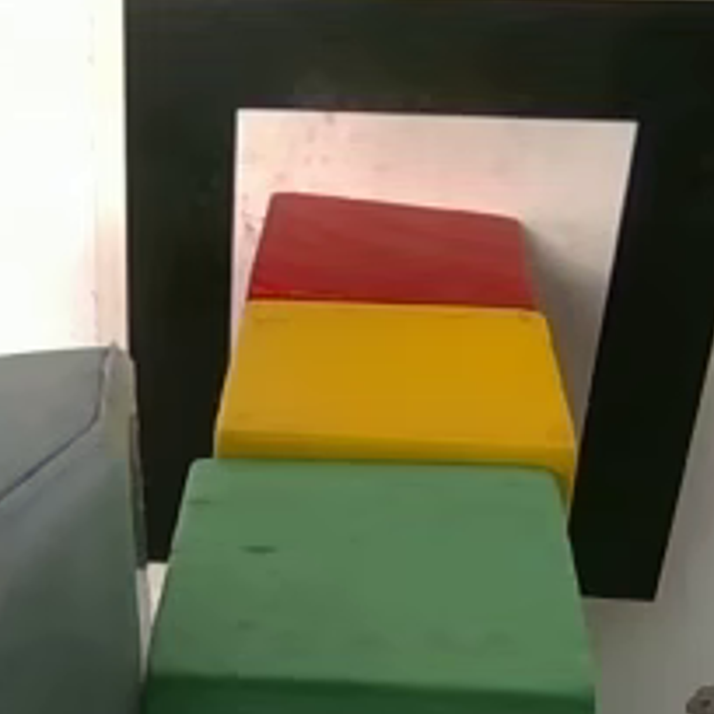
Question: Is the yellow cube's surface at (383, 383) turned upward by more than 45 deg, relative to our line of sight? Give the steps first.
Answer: Normal (right, down, forward): [0.05, -0.92, -0.40]
Result: yes

